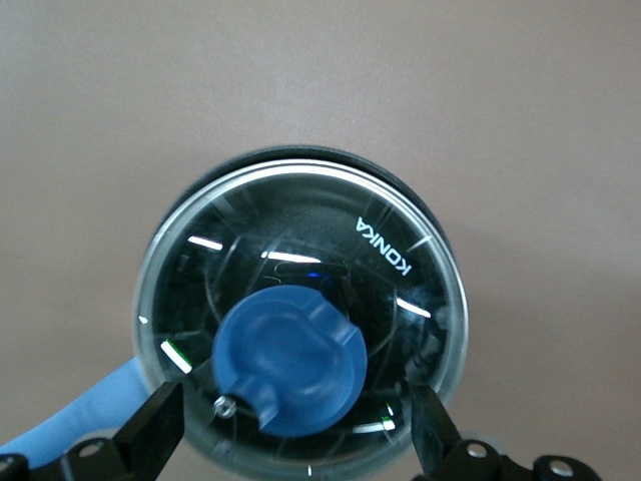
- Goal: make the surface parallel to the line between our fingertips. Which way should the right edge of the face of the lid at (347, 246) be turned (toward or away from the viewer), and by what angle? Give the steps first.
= Normal (right, down, forward): [-0.05, 0.05, -1.00]
Line between the fingertips: [1.00, -0.02, -0.01]
Result: Turn it away from the viewer by 2°.
